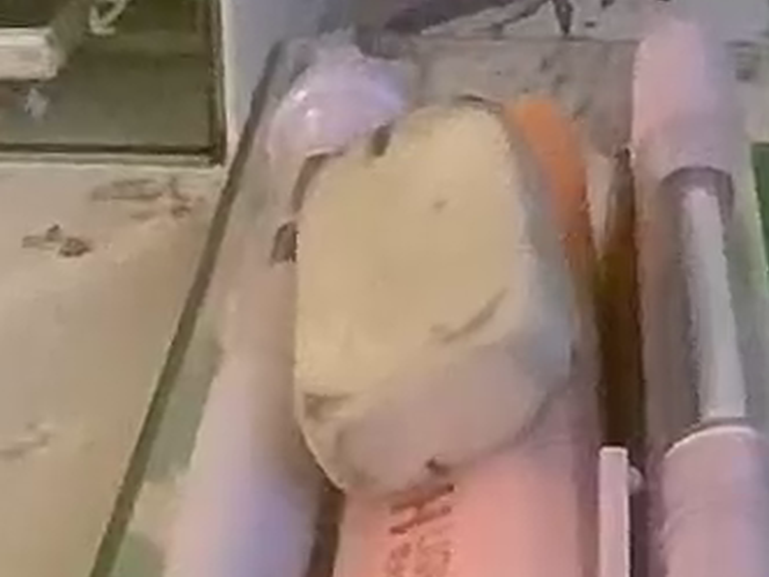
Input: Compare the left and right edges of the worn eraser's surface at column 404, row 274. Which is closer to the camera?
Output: The right edge.
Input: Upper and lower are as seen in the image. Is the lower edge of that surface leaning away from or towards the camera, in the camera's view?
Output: Towards the camera.
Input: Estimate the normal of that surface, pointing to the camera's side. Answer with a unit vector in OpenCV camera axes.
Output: (-0.42, -0.73, -0.54)
